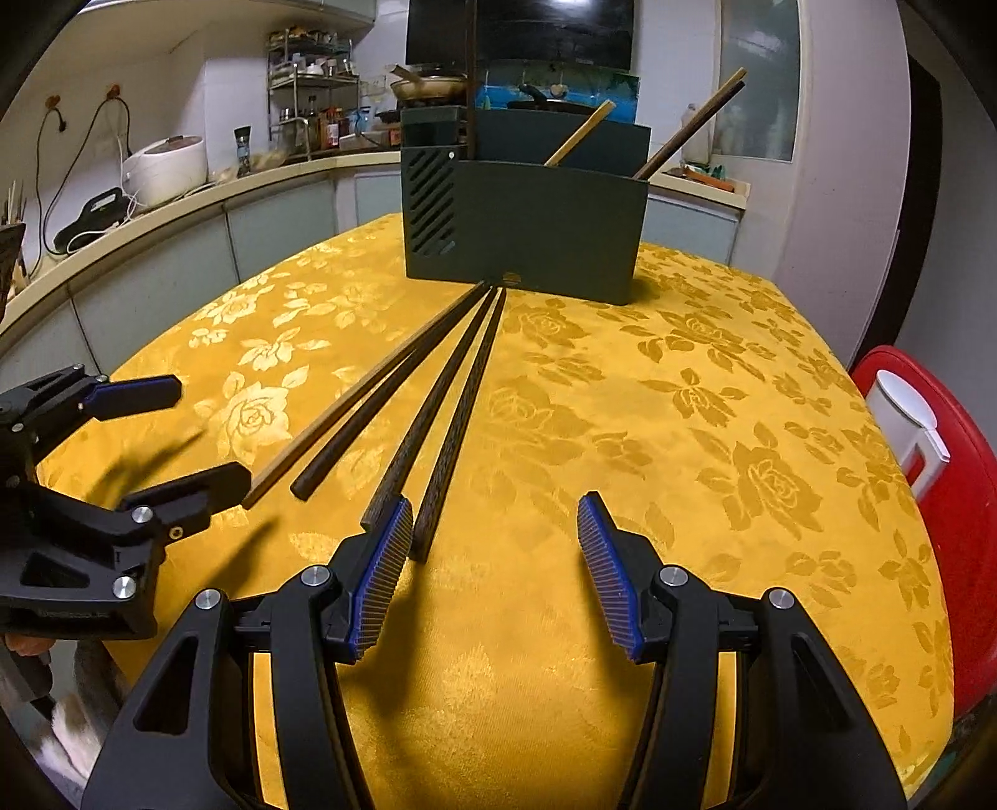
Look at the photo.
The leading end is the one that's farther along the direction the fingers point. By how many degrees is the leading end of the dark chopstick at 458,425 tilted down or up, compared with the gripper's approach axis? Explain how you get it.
Ends: upper 506,290; lower 414,561
Axis, lower to upper (right, down, forward): (0.14, -0.61, 0.78)
Fingers: (-0.01, -0.24, 0.97)
Result: 24 deg up.

